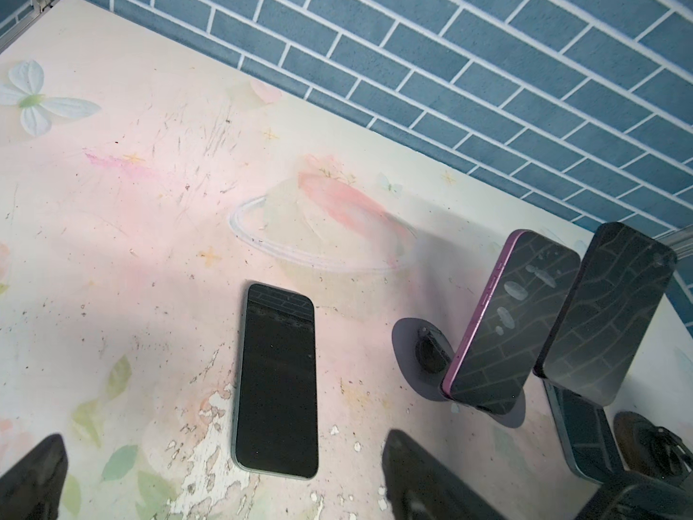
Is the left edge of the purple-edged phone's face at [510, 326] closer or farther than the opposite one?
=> Closer
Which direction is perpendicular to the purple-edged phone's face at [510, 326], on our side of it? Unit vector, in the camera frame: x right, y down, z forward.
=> [0.44, 0.14, -0.89]
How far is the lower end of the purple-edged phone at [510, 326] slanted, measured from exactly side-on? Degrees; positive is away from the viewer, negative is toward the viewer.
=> -1
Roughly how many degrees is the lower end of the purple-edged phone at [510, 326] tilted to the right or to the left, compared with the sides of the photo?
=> 24 degrees to the left
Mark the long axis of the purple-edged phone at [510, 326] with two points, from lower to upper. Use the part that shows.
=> [472, 411] and [550, 235]
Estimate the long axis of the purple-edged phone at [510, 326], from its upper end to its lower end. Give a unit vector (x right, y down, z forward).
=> [-0.35, 0.94, -0.02]
